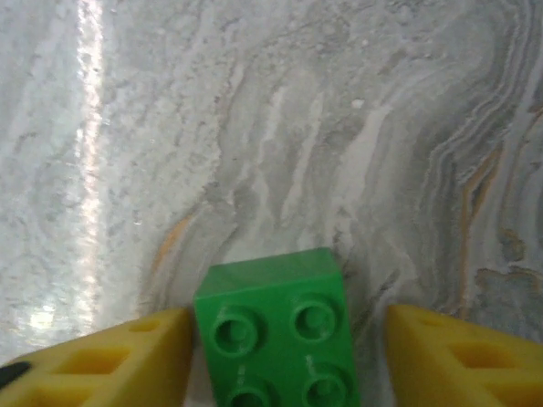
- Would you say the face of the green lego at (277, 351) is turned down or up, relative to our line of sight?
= Down
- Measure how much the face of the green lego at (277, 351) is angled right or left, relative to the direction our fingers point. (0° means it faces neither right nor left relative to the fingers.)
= 1 degree right
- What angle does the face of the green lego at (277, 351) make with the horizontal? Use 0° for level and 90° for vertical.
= 2 degrees
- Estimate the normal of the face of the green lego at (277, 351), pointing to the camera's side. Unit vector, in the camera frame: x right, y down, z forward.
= x=-0.02, y=0.14, z=-0.99
